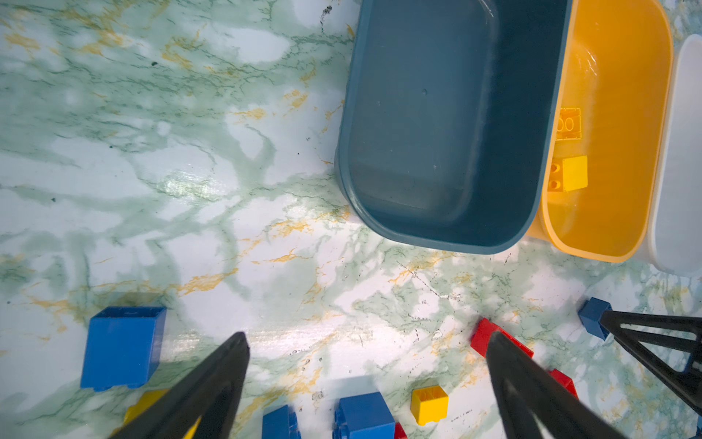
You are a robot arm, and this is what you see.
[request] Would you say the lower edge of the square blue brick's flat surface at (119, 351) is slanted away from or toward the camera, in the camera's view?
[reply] away
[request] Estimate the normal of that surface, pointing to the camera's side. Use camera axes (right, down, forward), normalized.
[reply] [0.26, 0.11, -0.96]
